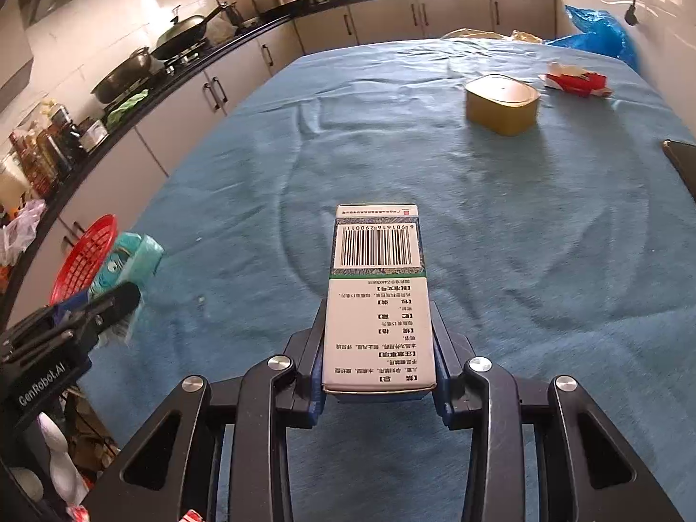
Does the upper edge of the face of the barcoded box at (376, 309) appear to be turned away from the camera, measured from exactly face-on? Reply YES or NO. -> YES
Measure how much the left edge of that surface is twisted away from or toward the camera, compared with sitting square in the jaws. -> away by 2°
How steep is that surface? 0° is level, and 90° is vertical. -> 10°
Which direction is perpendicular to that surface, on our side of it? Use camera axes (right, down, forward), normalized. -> (-0.10, -0.55, -0.83)
